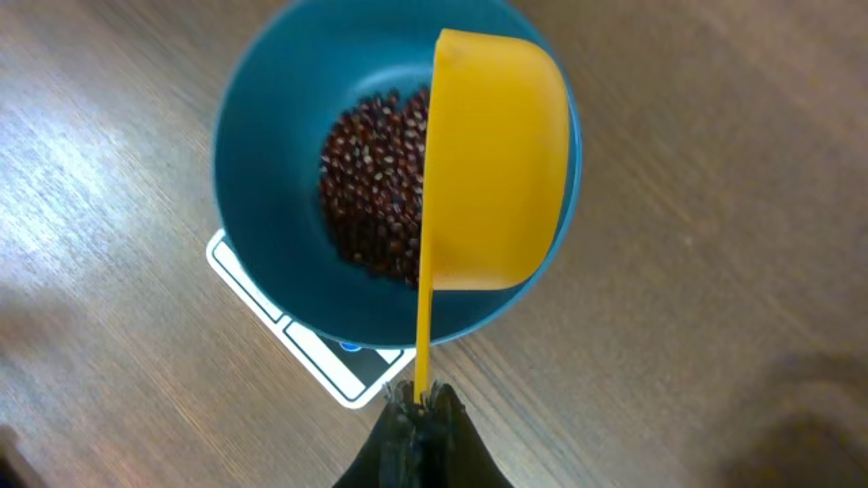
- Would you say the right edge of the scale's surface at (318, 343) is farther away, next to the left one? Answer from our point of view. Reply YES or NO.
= NO
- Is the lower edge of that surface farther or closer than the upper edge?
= farther
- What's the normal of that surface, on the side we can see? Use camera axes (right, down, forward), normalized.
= [-0.22, 0.11, -0.97]
